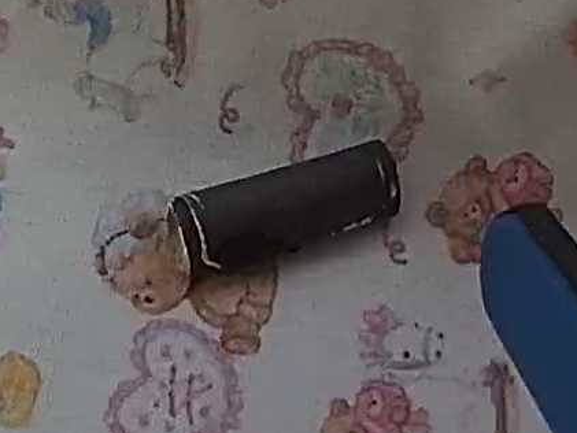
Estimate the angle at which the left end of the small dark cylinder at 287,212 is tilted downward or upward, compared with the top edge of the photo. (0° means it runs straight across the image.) down by 19 degrees
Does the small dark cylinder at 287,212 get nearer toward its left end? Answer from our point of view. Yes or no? yes
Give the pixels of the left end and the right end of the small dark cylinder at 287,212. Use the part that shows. 173,249 and 399,171
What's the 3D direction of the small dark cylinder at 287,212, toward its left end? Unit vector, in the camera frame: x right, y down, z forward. (-0.88, 0.30, -0.37)
